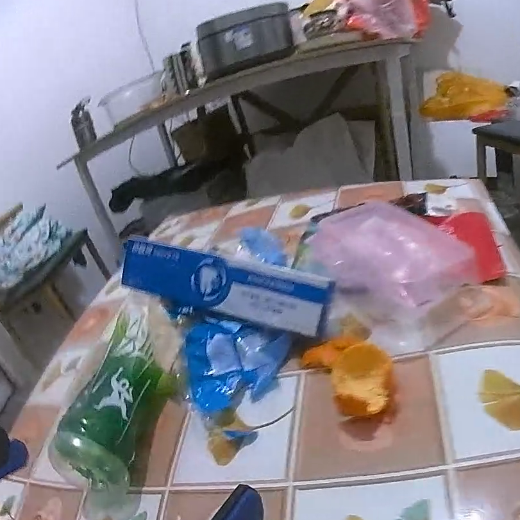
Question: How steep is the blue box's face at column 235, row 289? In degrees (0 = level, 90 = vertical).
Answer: 58 degrees.

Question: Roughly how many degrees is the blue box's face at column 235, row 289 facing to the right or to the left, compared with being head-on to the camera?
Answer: To the left by 24 degrees.

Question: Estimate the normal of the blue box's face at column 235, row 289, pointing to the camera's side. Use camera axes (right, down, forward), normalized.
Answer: (-0.36, 0.00, -0.93)

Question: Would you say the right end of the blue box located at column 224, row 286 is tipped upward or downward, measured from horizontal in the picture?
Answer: Downward.

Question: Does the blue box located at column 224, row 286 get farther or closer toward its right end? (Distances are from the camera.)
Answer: Closer.

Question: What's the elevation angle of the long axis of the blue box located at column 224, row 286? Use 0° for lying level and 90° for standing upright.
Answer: 20 degrees.

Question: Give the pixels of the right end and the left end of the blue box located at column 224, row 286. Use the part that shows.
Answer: column 331, row 316 and column 120, row 259

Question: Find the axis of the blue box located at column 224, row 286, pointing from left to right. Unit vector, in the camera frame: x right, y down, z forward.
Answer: (0.90, 0.24, -0.35)

